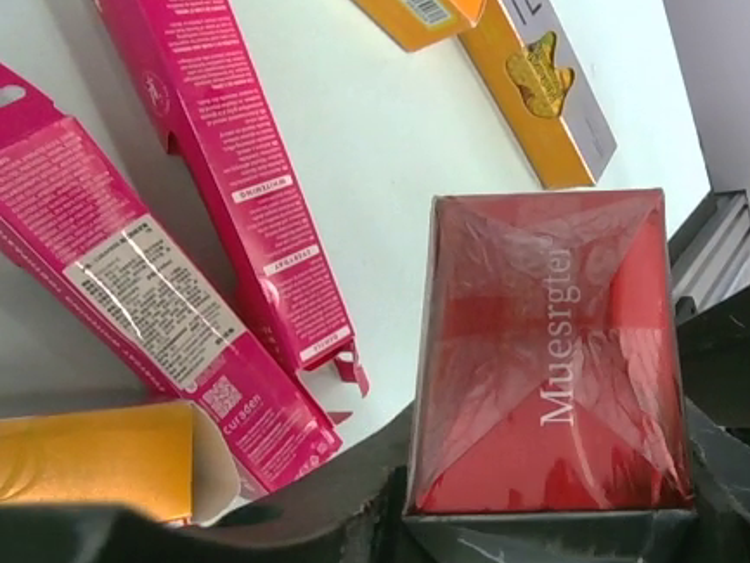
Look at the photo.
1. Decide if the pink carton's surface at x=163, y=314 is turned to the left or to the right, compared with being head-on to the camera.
Right
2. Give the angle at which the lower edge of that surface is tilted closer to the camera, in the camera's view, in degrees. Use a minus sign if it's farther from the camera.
5
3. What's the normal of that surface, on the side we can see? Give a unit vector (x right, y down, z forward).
[0.65, -0.10, -0.75]
